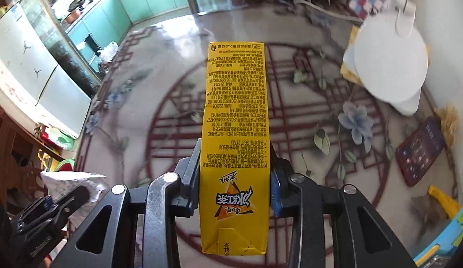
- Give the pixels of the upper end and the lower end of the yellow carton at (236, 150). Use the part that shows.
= (237, 41) and (232, 256)
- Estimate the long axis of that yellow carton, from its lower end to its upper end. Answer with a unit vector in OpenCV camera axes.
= (0.03, -0.98, 0.18)
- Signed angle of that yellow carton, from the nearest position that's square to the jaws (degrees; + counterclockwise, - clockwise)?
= -2
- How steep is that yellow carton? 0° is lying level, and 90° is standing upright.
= 13 deg.
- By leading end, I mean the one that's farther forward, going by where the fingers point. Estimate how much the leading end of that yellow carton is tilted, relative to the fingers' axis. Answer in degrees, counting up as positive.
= 53
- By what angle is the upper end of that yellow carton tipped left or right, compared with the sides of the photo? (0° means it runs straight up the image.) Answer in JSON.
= {"direction": "right", "degrees": 1}
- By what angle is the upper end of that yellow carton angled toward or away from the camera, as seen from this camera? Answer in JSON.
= {"direction": "away", "degrees": 8}
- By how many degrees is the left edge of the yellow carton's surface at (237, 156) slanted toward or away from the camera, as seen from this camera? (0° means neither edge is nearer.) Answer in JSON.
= {"direction": "away", "degrees": 2}
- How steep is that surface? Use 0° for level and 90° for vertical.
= 14 deg.
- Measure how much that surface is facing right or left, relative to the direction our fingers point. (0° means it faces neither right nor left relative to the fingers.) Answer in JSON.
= {"direction": "left", "degrees": 6}
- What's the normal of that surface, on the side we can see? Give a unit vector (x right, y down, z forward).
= (-0.08, -0.18, -0.98)
